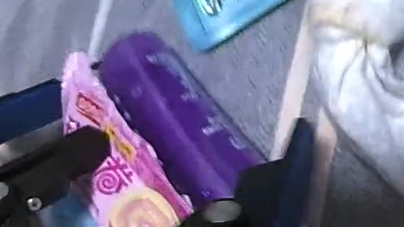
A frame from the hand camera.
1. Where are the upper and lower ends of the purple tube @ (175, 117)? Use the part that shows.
(120, 38) and (236, 191)
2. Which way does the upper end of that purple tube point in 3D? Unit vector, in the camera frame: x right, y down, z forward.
x=-0.57, y=-0.69, z=0.44
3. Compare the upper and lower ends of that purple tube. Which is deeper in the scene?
upper
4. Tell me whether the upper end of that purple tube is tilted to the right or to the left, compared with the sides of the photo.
left
